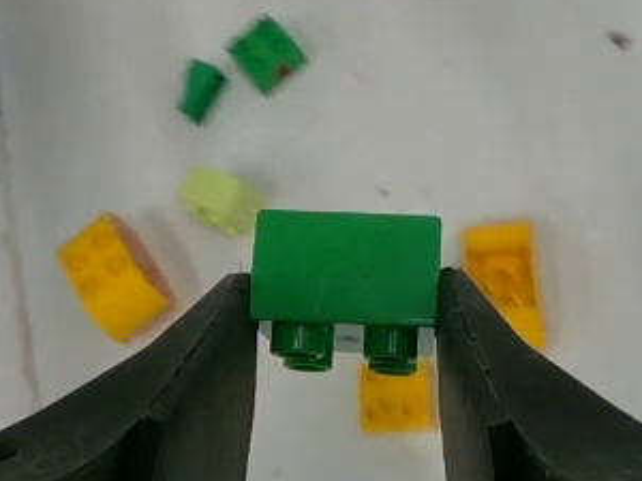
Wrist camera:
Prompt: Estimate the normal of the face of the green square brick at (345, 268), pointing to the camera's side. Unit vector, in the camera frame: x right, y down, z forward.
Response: [-0.09, -0.24, -0.97]

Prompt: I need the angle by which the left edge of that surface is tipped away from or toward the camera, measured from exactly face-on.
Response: away by 4°

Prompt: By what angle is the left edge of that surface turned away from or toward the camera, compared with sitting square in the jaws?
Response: away by 1°

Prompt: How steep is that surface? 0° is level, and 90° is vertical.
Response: 15°

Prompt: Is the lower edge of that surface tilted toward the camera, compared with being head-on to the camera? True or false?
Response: true

